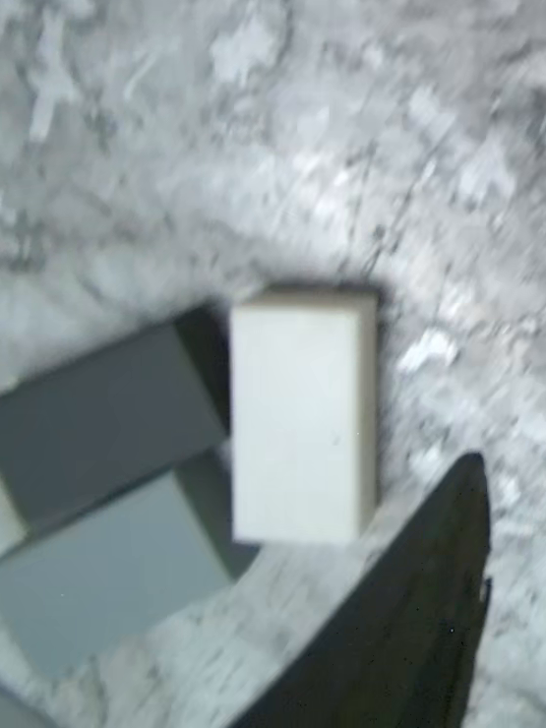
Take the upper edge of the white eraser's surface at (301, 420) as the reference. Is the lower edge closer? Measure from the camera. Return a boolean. false
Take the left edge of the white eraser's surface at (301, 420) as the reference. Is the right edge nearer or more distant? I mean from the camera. nearer
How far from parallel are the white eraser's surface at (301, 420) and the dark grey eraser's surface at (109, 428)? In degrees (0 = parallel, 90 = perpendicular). 2 degrees
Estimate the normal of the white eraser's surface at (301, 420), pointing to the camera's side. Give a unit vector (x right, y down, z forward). x=-0.50, y=0.35, z=-0.79
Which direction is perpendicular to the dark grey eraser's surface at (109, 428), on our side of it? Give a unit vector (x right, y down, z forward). x=-0.48, y=0.35, z=-0.81
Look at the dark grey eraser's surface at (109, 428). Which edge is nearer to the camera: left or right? right
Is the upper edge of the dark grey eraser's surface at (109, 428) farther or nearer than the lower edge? nearer
